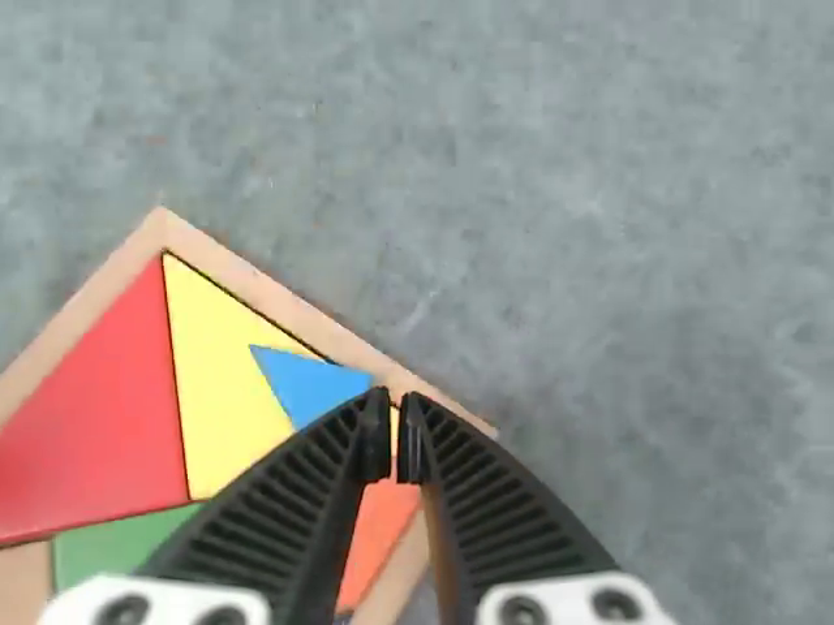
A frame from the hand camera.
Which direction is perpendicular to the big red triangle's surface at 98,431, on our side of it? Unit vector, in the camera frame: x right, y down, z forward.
(0.12, -0.23, -0.97)

